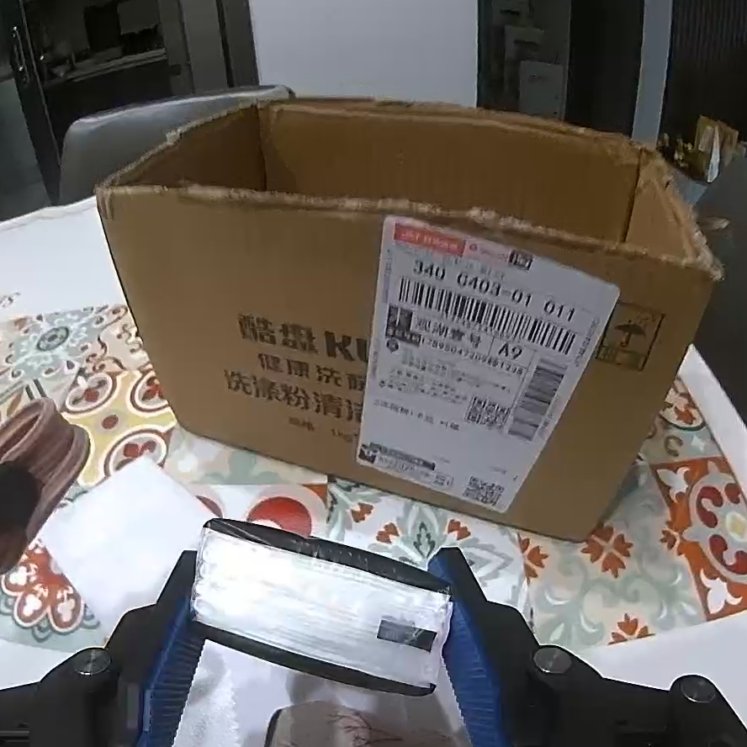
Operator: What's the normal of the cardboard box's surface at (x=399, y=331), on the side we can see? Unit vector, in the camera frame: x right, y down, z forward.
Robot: x=-0.33, y=0.64, z=-0.69
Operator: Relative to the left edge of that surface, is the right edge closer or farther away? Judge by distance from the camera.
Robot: Closer.
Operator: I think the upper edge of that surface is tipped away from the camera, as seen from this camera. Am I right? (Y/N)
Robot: N
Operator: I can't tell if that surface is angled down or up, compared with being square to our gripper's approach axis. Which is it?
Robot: Down.
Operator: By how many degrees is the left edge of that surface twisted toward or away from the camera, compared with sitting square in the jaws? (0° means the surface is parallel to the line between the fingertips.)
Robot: Away from the camera by 23°.
